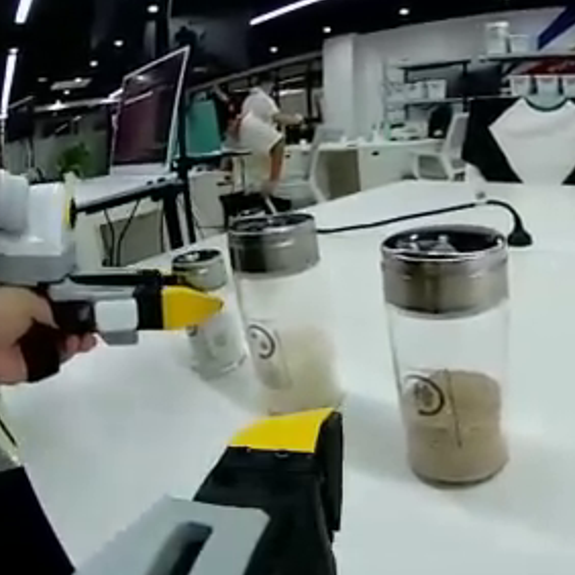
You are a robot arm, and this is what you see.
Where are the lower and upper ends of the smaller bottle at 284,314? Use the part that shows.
304,412 and 273,215

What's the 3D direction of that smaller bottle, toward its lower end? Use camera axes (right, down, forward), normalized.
(0.11, 0.94, 0.31)

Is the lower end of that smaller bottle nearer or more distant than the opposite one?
More distant.

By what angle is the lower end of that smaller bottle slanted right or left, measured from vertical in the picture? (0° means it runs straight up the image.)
9° right.

